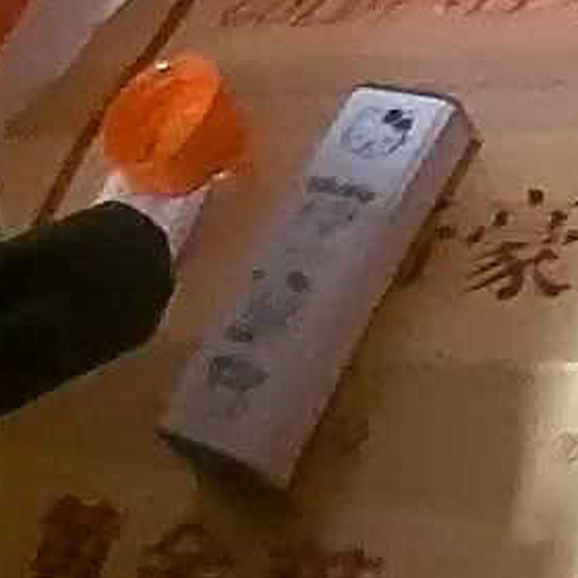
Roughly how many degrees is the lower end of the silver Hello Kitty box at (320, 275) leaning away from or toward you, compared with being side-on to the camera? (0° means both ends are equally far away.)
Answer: Toward me by 20°.
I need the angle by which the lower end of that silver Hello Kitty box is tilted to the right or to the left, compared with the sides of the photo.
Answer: To the left by 28°.
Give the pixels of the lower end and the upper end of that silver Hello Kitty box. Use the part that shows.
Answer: (220, 474) and (429, 81)
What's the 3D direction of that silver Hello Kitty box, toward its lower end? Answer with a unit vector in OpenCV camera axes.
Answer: x=-0.47, y=0.82, z=-0.31
